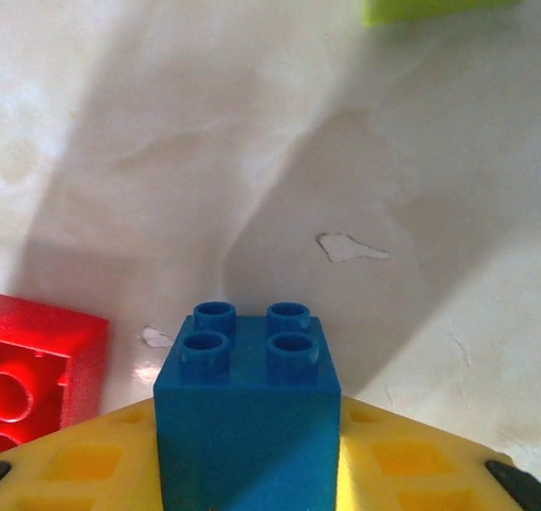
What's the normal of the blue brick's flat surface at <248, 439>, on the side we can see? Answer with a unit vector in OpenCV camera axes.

x=0.00, y=0.22, z=-0.98

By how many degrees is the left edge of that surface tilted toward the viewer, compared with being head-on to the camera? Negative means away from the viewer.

-3

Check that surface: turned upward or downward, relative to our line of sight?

Down.

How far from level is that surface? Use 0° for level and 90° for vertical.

3 degrees.

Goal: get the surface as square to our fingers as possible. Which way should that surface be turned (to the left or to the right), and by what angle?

Turn it 4 degrees right.

